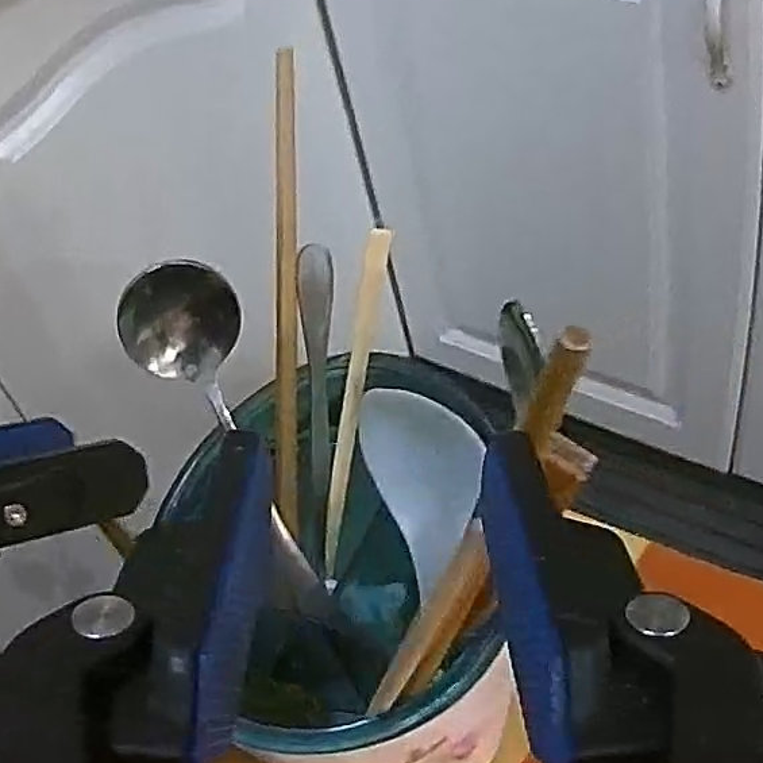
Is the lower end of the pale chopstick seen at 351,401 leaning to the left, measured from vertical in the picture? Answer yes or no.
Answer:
Yes.
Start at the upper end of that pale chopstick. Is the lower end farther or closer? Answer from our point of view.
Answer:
Farther.
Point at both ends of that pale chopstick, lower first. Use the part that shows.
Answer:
323,575 and 379,227
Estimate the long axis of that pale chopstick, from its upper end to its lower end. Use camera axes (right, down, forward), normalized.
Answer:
x=-0.15, y=0.91, z=0.40
